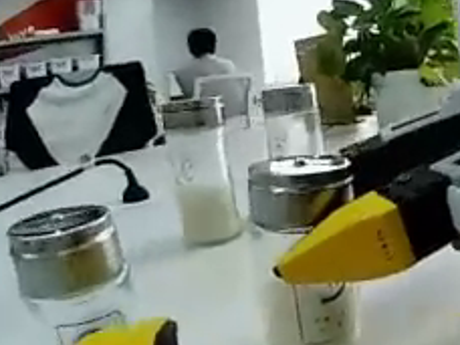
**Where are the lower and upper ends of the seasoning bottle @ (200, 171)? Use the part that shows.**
(217, 243) and (186, 98)

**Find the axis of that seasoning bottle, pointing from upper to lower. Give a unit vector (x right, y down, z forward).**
[0.19, 0.96, 0.21]

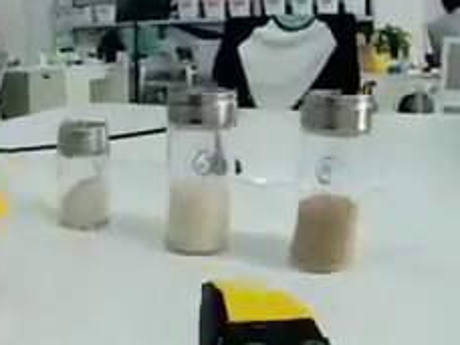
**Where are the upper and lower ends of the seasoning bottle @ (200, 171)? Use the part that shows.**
(199, 88) and (197, 253)

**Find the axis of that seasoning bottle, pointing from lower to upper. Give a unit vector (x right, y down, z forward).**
[0.01, -0.96, -0.27]

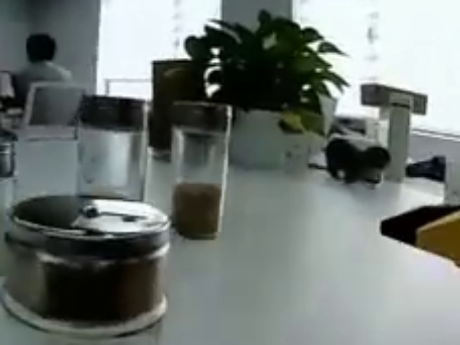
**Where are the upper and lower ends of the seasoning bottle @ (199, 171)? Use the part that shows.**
(200, 103) and (196, 239)

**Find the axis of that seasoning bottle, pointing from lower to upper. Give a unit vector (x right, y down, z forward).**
[0.04, -0.99, -0.15]

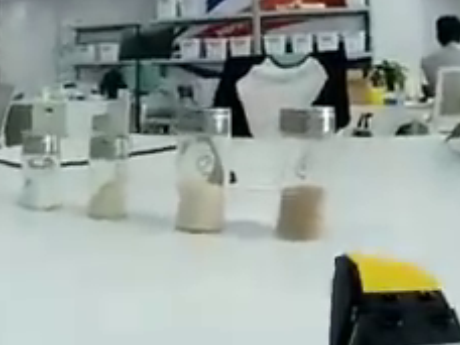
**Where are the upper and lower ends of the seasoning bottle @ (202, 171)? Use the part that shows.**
(203, 109) and (199, 233)

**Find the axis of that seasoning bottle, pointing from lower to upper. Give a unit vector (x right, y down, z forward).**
[0.02, -0.98, -0.20]

